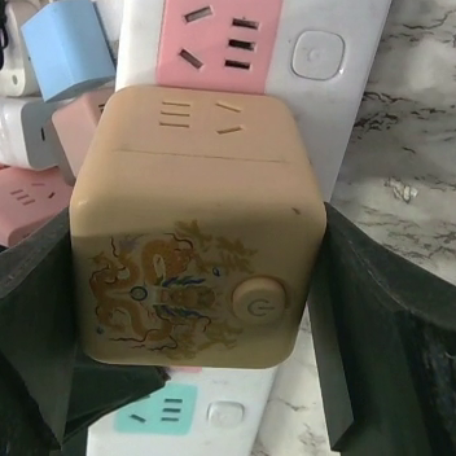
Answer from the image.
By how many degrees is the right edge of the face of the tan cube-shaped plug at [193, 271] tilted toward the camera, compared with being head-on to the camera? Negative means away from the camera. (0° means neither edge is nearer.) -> 0
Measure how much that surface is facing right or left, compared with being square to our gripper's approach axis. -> 4° right
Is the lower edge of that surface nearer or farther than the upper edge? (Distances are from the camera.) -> farther
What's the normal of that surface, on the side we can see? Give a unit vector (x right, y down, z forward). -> x=0.06, y=0.54, z=-0.84
